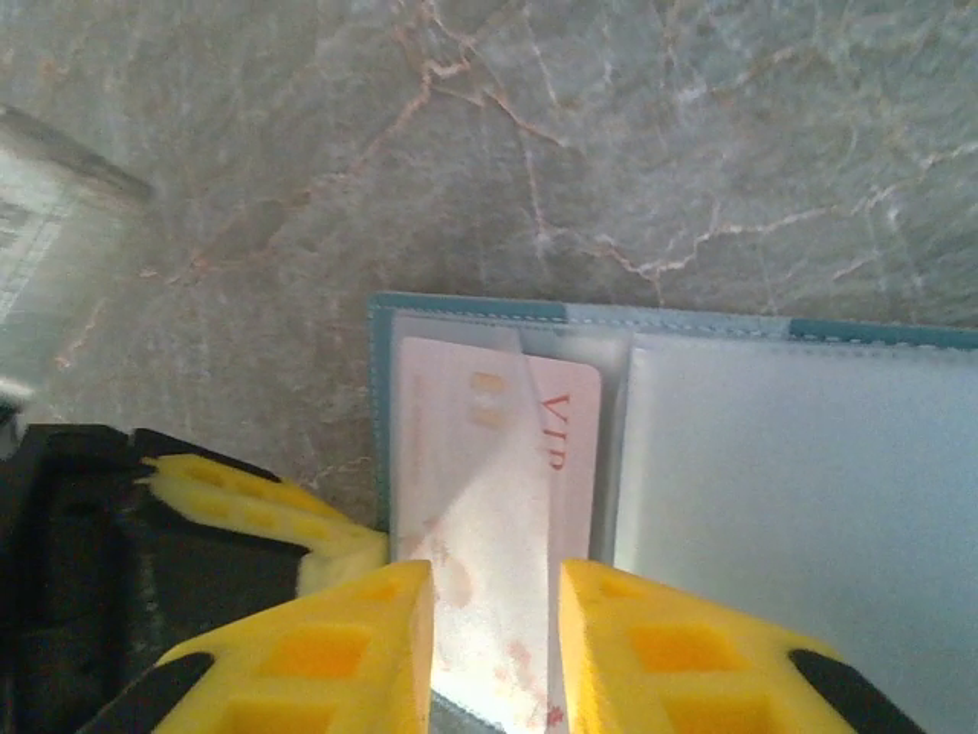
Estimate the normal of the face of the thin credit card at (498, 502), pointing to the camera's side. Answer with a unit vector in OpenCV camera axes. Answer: [-0.58, -0.03, -0.81]
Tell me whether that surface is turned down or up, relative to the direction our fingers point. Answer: up
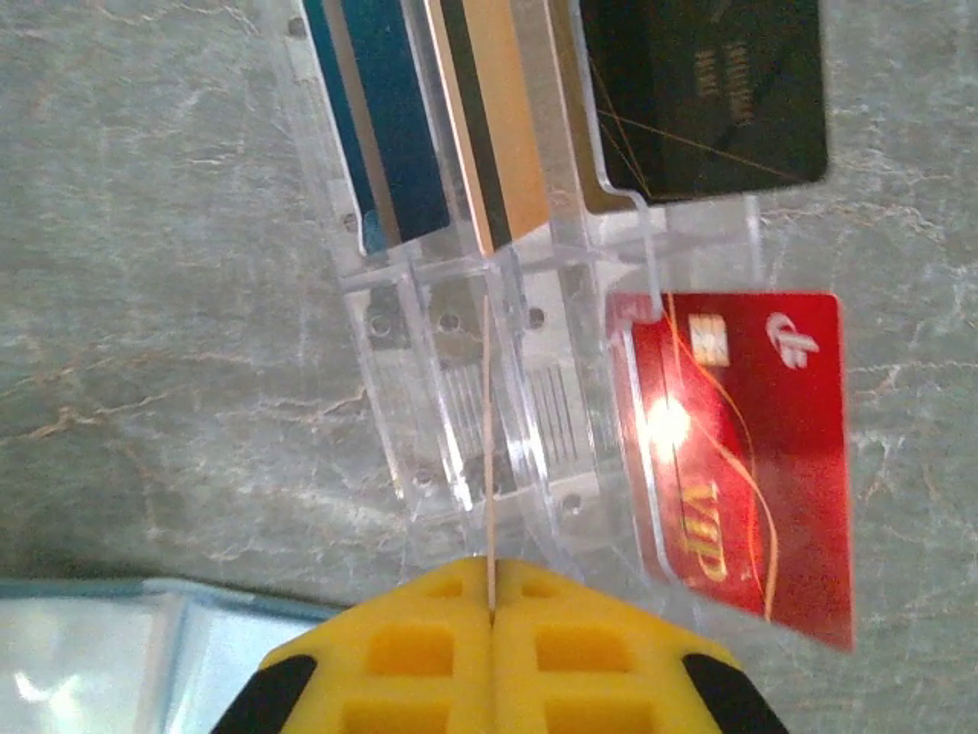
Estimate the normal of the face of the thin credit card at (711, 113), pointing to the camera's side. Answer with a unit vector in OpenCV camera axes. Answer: [-0.74, 0.34, -0.59]
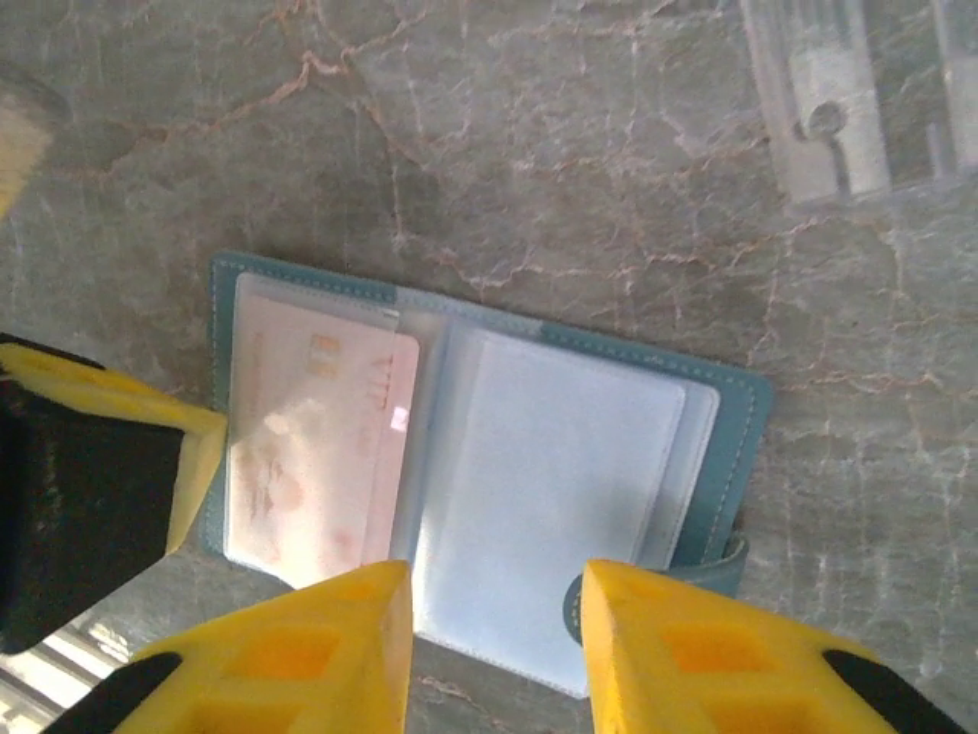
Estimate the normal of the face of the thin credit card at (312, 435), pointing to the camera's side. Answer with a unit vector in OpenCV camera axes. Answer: [-0.33, 0.15, -0.93]
